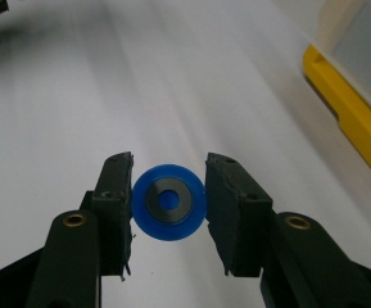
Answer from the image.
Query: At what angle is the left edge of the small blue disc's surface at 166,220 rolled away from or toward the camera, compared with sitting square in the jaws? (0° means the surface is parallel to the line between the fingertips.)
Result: Away from the camera by 16 degrees
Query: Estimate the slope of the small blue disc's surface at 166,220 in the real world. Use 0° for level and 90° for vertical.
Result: 20 degrees
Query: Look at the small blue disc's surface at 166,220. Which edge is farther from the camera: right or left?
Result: The left edge
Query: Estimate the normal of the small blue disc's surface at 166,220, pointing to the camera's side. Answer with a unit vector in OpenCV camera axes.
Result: x=-0.11, y=-0.21, z=-0.97
